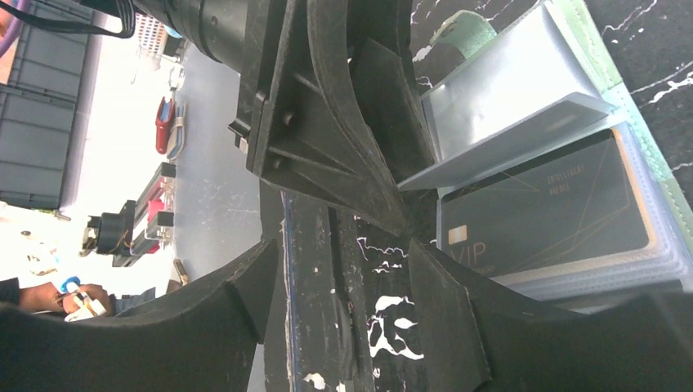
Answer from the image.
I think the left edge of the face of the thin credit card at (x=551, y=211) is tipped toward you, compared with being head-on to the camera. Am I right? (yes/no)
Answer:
No
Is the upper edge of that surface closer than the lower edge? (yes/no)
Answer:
No
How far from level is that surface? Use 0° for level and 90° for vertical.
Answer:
5 deg
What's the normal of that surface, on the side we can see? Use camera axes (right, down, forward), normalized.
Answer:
x=-0.79, y=-0.19, z=-0.58
